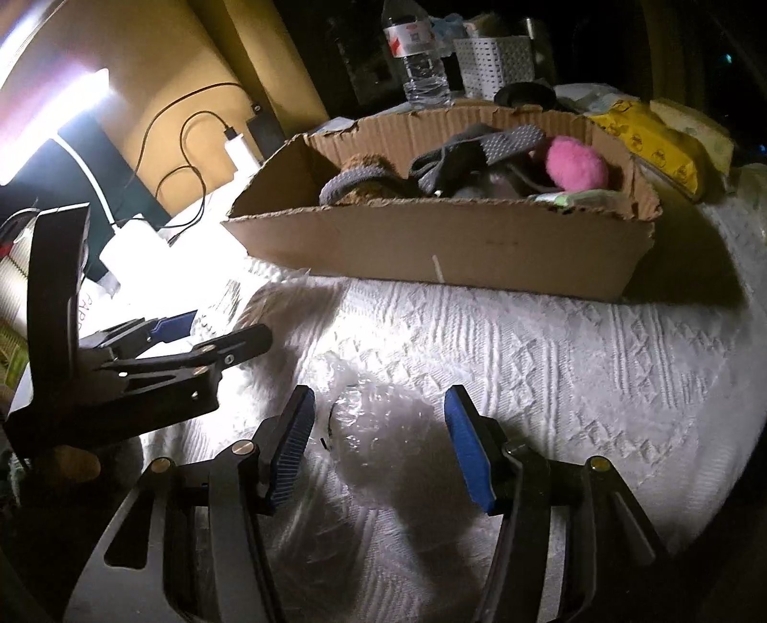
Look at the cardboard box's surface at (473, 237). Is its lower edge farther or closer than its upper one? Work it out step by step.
Normal (right, down, forward): x=-0.25, y=0.89, z=-0.37
Result: farther
